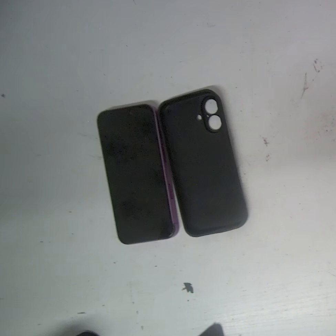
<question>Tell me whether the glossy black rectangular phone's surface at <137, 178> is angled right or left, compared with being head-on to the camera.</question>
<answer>Left.</answer>
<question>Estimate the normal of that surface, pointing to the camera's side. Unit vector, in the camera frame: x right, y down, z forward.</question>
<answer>(-0.60, -0.07, -0.79)</answer>
